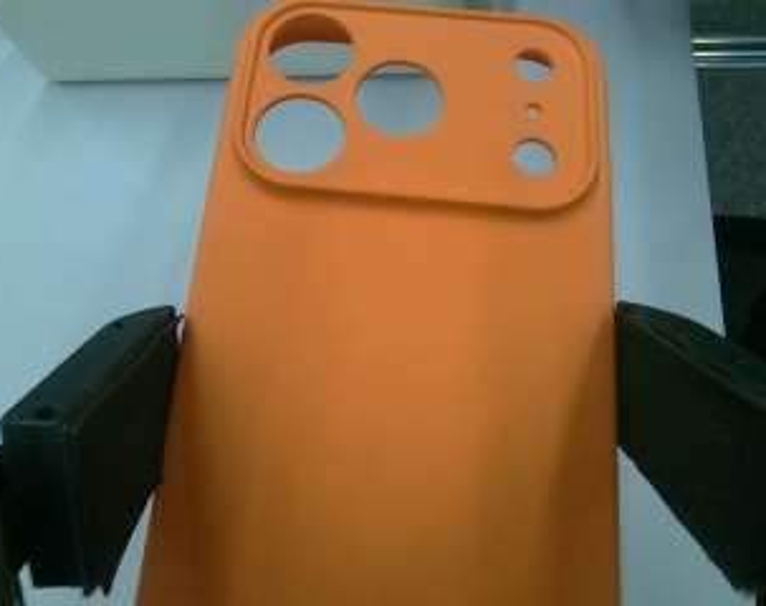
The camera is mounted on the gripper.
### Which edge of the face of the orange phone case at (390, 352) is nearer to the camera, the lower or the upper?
Lower.

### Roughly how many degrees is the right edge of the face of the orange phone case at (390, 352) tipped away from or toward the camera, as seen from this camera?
Away by 5°.

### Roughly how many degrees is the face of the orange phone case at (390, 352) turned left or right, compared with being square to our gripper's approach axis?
Left by 1°.

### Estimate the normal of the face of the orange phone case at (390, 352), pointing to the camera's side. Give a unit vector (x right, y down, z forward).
[0.07, -0.27, -0.96]

